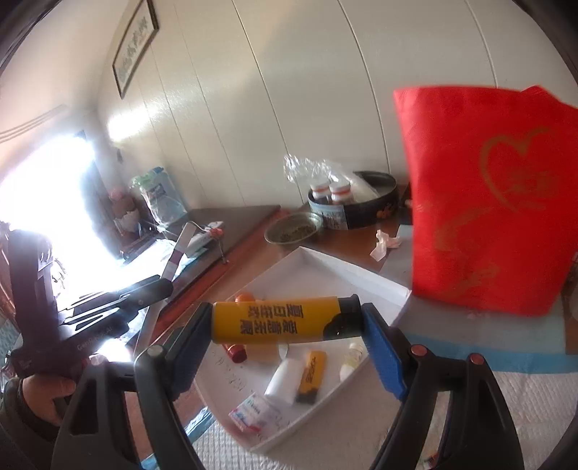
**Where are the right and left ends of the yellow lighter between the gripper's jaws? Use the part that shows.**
<362, 316> and <211, 323>

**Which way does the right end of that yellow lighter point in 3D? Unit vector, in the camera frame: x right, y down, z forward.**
(1.00, -0.02, 0.10)

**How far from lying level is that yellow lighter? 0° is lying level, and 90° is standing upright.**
19°

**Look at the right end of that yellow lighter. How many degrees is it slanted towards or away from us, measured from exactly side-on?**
Away by 5°

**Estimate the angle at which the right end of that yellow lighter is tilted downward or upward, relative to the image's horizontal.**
Up by 3°

